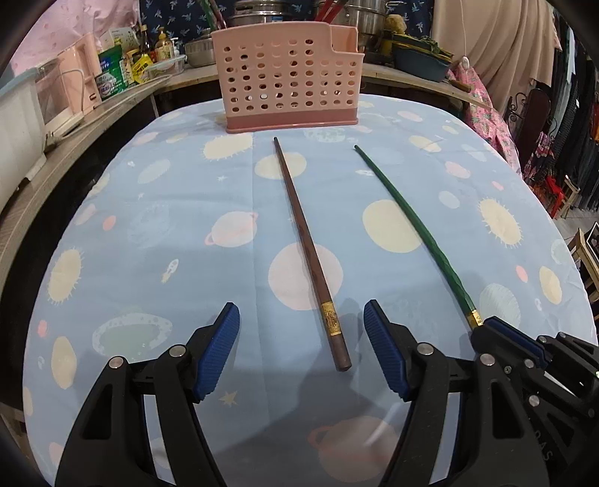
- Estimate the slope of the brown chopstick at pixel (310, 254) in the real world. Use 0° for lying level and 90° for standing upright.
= 1 deg
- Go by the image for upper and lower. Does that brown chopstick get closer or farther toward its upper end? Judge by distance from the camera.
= farther
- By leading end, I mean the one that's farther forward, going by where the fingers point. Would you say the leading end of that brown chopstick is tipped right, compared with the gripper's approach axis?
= no
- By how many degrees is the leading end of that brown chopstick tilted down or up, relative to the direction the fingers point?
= 37 deg up
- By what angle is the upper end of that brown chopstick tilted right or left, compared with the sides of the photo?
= 17 deg left
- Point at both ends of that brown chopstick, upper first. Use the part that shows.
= (274, 137) and (345, 371)
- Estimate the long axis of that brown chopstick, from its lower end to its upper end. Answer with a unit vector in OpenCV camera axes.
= [-0.21, -0.77, 0.60]
